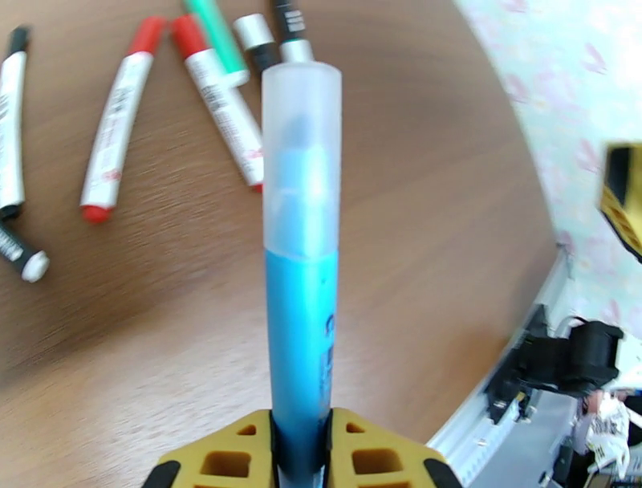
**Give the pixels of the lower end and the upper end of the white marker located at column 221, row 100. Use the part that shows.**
column 267, row 186 and column 178, row 18

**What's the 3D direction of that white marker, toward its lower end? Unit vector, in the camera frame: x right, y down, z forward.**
(0.46, 0.88, 0.15)

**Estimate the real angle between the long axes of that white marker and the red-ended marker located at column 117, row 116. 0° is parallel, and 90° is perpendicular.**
35 deg

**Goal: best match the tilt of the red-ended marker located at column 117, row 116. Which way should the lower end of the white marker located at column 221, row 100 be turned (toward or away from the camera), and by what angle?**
turn it 11 deg toward the camera

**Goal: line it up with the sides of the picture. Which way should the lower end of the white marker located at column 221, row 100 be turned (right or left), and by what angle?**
turn it 28 deg left

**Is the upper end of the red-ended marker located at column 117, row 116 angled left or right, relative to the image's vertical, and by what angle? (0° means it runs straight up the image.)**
16 deg right

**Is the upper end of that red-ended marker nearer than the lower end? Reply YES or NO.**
NO

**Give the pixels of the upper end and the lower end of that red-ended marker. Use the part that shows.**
column 155, row 16 and column 94, row 223

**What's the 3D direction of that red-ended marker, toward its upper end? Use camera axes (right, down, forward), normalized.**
(0.04, -0.99, 0.16)

